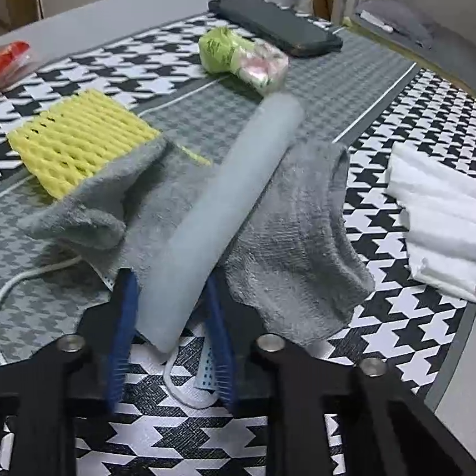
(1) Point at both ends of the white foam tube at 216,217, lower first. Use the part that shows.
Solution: 137,337 and 289,94
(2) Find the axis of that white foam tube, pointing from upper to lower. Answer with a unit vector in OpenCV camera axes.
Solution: (-0.50, 0.83, -0.24)
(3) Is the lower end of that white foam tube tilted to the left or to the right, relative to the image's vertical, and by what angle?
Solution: left by 32°
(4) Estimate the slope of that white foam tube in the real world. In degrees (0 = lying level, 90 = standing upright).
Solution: 19°
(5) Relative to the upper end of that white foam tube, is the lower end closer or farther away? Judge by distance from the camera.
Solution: closer
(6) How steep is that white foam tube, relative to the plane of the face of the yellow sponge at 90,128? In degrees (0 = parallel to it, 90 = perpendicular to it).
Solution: 19°
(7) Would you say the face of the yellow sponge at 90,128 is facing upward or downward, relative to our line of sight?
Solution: up
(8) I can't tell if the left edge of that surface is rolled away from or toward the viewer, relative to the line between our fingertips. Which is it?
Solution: toward
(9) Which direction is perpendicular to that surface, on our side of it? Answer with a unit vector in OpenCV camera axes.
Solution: (0.38, -0.40, -0.83)
